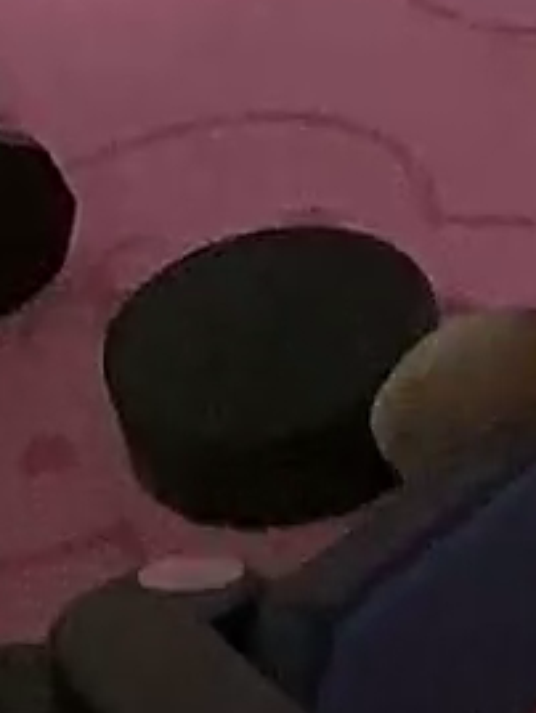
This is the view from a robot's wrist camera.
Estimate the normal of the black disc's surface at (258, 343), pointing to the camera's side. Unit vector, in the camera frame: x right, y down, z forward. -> x=-0.24, y=-0.78, z=-0.58
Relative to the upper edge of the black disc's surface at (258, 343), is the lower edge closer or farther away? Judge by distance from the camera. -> closer
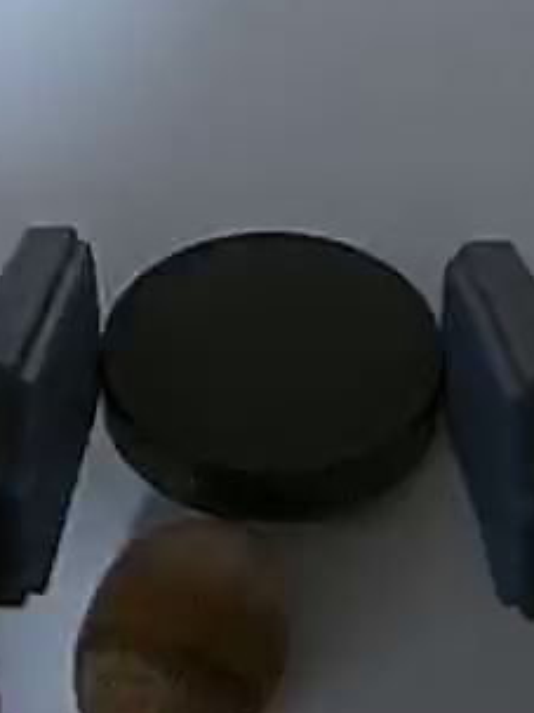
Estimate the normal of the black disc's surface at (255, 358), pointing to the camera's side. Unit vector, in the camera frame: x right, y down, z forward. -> x=-0.14, y=-0.54, z=-0.83
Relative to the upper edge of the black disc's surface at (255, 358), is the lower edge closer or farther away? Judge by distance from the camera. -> closer
